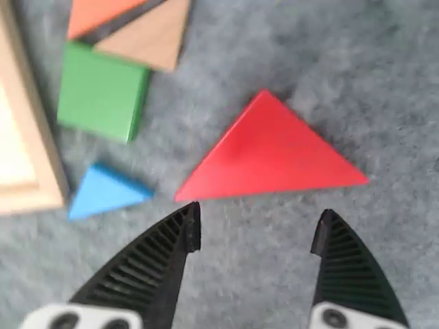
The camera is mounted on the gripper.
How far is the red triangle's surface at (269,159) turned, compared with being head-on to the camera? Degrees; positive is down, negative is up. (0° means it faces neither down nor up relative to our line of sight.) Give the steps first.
Normal (right, down, forward): x=-0.04, y=0.39, z=-0.92
Result: 22

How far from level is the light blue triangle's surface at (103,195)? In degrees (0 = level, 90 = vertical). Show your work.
Normal (right, down, forward): x=-0.06, y=0.36, z=-0.93
Up: x=-0.04, y=0.37, z=-0.93
Result: 1°.

